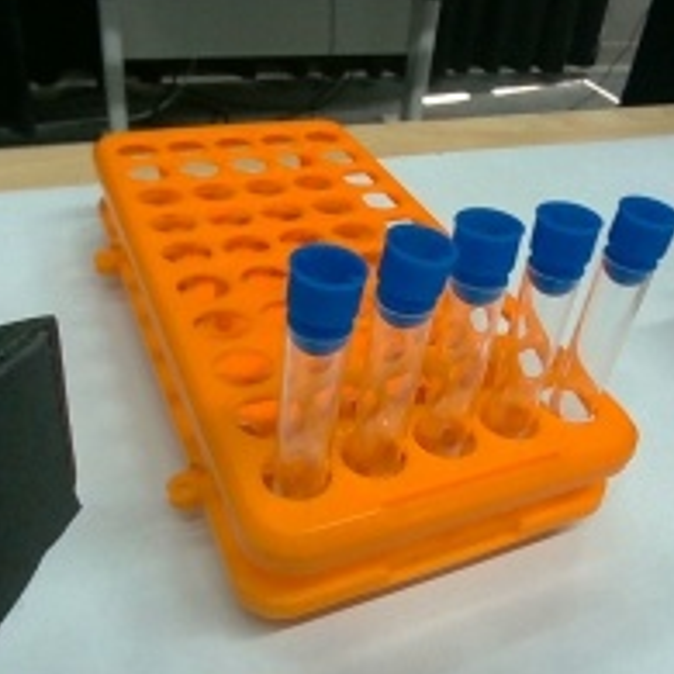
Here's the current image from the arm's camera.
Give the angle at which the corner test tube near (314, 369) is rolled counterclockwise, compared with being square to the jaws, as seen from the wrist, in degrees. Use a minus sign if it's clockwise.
-9
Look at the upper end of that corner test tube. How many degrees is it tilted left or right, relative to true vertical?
2 degrees right
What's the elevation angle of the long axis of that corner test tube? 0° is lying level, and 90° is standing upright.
85 degrees
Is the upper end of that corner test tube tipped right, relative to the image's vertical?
Yes
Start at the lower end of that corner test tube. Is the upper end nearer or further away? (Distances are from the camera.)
Nearer
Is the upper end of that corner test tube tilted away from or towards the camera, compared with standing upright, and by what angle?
5 degrees towards
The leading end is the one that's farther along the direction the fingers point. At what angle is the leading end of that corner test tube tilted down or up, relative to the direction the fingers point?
66 degrees down
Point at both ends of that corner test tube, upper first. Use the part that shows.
(332, 244) and (295, 497)
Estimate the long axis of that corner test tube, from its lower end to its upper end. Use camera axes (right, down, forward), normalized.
(0.12, -0.73, -0.68)
